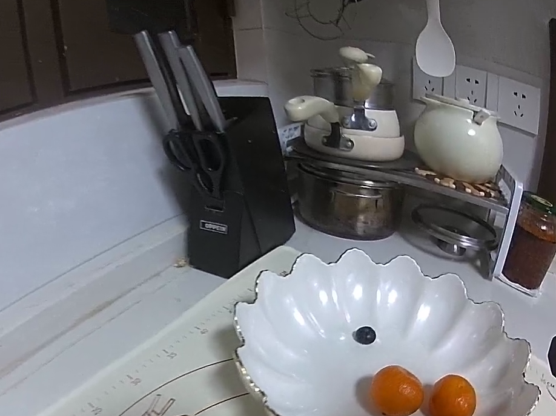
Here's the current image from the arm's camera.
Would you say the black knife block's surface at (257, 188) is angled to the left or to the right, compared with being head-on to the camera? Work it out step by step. Normal (right, down, forward): (0.87, 0.18, -0.45)
Result: Right
